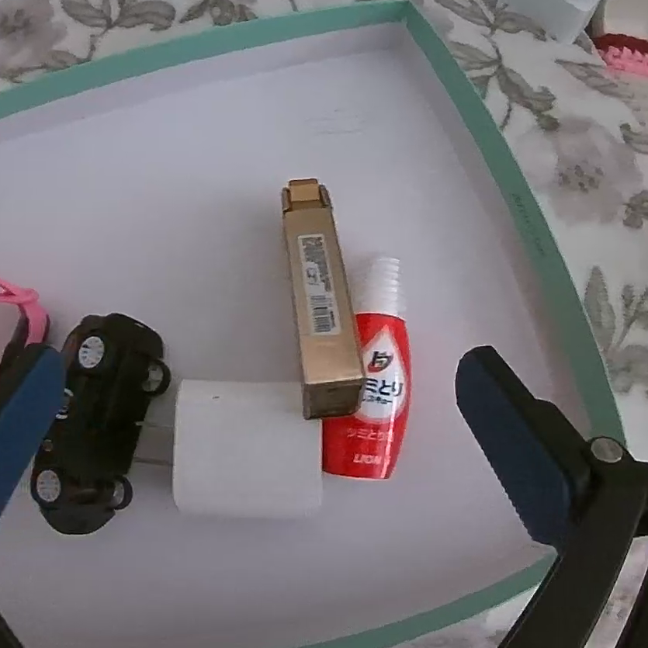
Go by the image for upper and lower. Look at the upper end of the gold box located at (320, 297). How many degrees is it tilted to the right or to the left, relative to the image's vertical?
9 degrees to the left
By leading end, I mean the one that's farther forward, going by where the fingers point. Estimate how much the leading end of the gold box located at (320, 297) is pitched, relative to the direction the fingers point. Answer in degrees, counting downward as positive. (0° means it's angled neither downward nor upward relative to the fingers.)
-29
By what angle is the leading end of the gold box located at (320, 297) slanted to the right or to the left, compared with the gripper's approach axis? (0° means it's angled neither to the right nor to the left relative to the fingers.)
3 degrees to the left
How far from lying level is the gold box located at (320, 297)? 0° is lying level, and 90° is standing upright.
19 degrees
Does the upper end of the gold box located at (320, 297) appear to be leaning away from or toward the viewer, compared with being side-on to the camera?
away from the viewer
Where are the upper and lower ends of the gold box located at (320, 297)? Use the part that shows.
(301, 179) and (338, 416)
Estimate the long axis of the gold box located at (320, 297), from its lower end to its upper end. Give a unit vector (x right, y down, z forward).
[-0.13, -0.85, 0.52]
